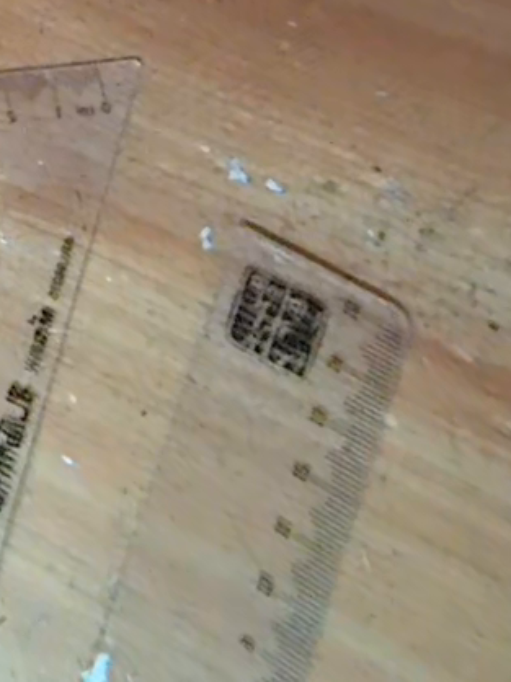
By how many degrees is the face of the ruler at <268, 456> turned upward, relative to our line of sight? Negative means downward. -7
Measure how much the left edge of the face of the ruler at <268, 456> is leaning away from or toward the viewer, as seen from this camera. 7 degrees toward the viewer
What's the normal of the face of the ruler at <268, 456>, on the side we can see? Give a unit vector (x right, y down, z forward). x=0.12, y=0.06, z=-0.99
